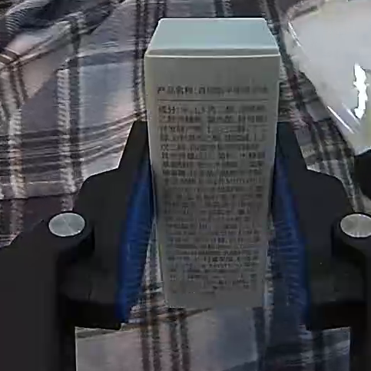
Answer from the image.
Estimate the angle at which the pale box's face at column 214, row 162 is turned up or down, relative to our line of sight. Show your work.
Normal (right, down, forward): (-0.05, 0.44, -0.90)
Result: down by 23°
